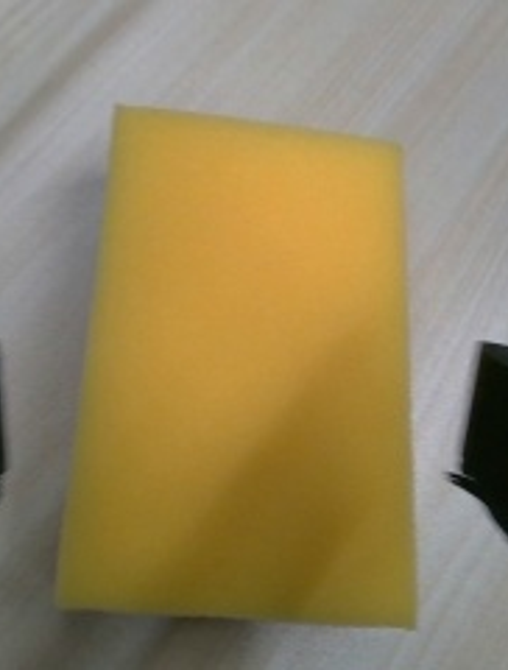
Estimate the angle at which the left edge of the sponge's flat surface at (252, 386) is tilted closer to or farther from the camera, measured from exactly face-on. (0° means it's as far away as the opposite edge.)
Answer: 14° closer to the camera.
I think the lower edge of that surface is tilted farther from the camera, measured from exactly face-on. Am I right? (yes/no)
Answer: No.
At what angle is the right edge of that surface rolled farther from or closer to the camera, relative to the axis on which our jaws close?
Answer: 7° farther from the camera.
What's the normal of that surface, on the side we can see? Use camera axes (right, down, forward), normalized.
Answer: x=0.24, y=-0.30, z=-0.93
